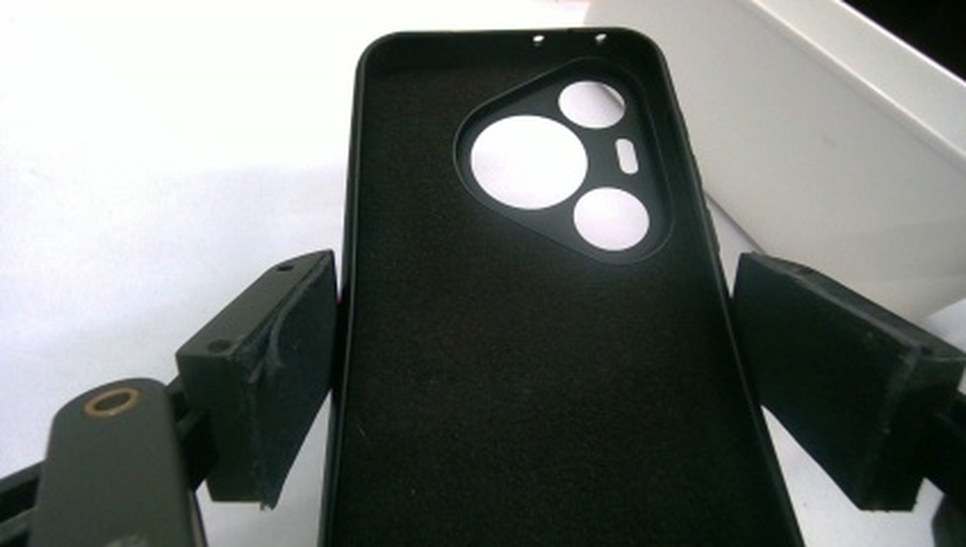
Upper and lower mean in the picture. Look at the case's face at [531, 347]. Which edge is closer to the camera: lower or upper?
lower
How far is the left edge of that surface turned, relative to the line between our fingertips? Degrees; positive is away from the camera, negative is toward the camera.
1
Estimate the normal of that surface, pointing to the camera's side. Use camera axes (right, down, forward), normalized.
x=-0.02, y=-0.41, z=-0.91
